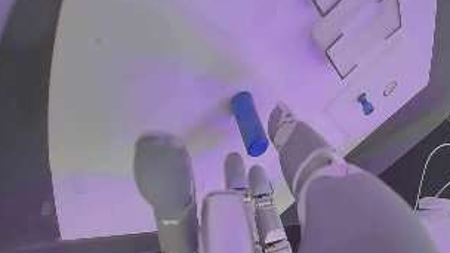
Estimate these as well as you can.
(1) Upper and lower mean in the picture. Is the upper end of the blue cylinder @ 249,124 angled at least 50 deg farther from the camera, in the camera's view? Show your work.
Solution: Ends: upper 239,93; lower 260,154
Axis, lower to upper (right, down, forward): [-0.24, -0.69, 0.68]
Result: no
